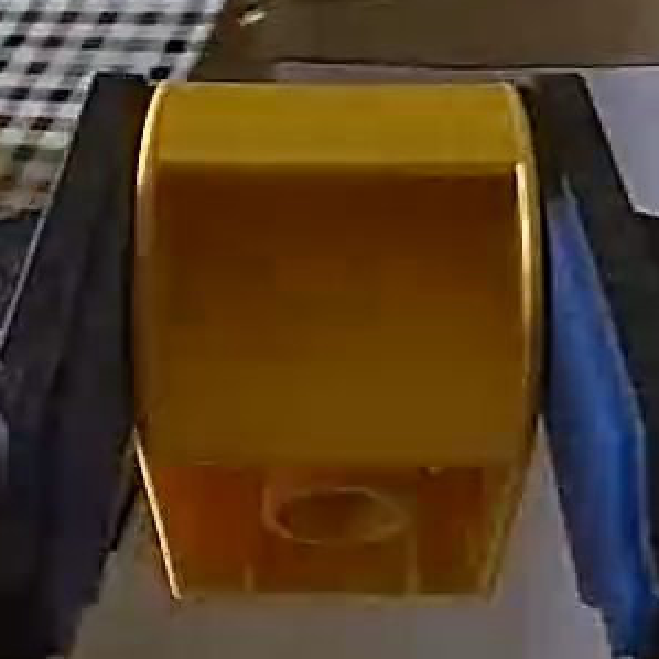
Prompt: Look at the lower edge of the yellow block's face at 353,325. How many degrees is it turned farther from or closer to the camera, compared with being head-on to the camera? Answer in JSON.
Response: {"direction": "closer", "degrees": 1}

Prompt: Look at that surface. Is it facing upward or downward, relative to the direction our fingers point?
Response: up

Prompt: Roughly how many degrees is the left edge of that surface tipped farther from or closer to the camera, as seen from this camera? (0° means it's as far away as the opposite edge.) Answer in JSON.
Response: {"direction": "farther", "degrees": 1}

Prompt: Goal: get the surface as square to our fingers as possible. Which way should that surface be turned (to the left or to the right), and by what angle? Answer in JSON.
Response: {"turn": "right", "degrees": 3}

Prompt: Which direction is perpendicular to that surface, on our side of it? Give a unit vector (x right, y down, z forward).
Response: x=-0.03, y=-0.01, z=-1.00

